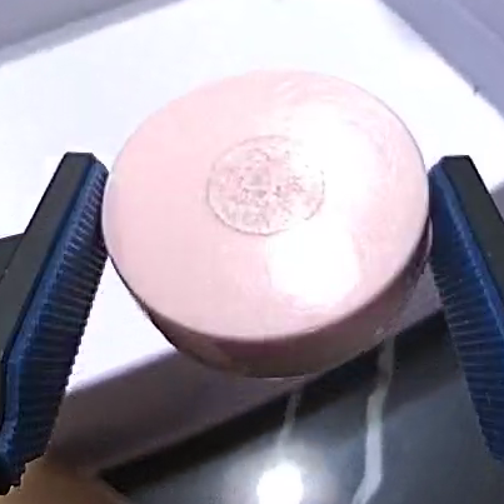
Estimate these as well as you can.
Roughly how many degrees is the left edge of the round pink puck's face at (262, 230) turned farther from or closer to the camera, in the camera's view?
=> 8 deg farther from the camera
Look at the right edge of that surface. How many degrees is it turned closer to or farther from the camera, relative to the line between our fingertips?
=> 7 deg closer to the camera
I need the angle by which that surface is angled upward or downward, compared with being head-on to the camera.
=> 29 deg upward
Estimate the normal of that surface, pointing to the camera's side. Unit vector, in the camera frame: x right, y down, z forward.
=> (-0.13, -0.46, -0.88)
